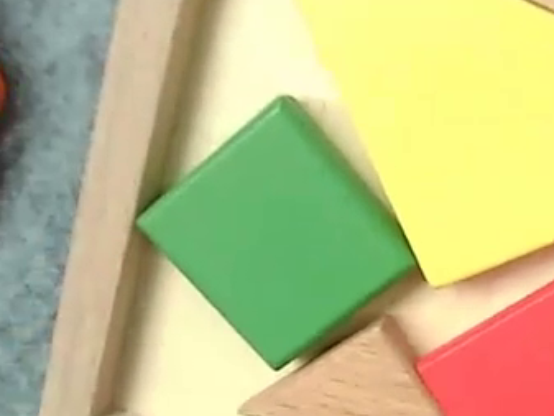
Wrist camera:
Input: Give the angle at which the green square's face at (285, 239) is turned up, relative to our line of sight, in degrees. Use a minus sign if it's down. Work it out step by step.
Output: Normal (right, down, forward): [-0.32, 0.16, -0.93]
Result: -12
